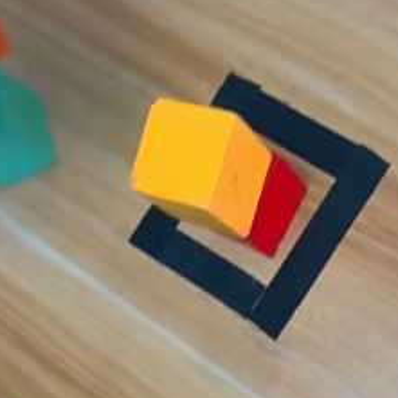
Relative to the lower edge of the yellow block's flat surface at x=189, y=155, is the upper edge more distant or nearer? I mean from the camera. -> More distant
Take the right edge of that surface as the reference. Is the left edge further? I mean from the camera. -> Yes
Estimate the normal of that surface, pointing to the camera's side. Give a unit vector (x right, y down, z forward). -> (-0.44, -0.31, -0.84)
